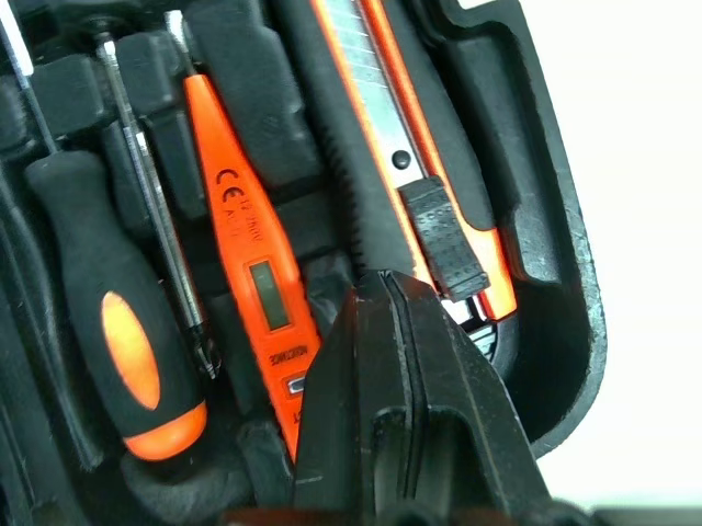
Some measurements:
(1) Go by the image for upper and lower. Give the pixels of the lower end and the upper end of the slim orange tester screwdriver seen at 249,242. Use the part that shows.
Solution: 315,450 and 177,10
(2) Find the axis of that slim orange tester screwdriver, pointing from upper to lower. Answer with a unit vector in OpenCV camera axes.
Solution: [0.31, 0.95, -0.05]
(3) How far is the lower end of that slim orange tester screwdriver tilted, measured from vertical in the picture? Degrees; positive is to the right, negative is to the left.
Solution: 17
